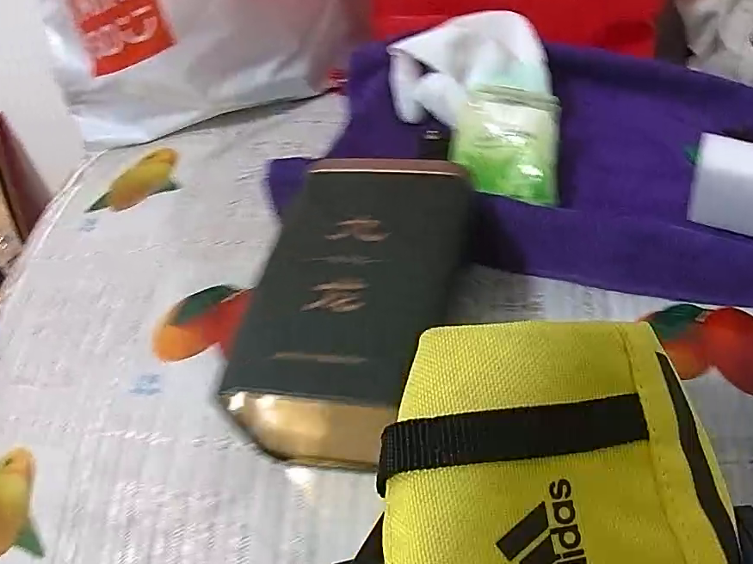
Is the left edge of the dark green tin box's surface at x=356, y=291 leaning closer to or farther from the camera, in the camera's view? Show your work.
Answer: Normal (right, down, forward): (-0.14, -0.65, -0.75)
Result: Farther.
